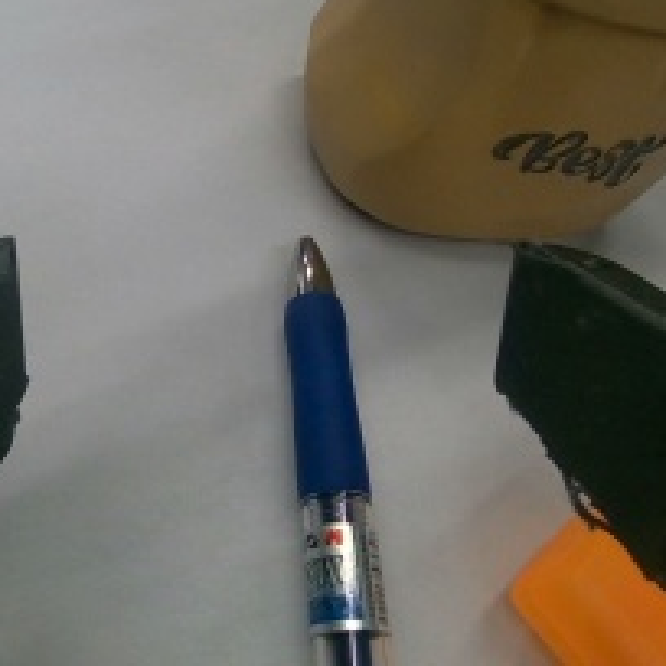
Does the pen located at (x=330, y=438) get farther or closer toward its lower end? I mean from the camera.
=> Closer.
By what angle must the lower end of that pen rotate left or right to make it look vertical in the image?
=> Turn it 6 degrees left.
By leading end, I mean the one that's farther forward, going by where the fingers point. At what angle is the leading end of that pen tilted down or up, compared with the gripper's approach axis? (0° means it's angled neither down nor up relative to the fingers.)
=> 38 degrees up.
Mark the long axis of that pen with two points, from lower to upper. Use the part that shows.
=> (x=354, y=664) and (x=307, y=239)
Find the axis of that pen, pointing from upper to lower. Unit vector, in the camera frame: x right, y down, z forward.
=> (0.10, 0.87, -0.48)
